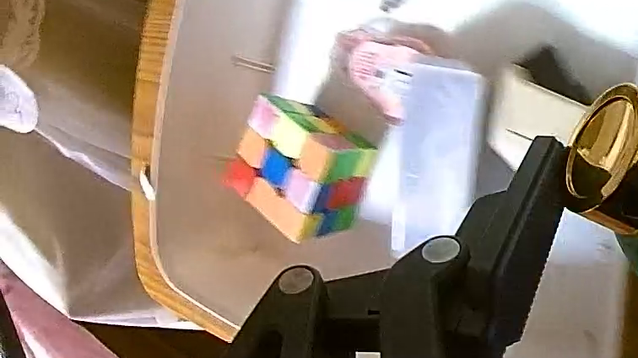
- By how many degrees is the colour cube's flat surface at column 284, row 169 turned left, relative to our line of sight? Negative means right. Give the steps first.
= Normal (right, down, forward): [-0.53, 0.06, -0.85]
Result: 36
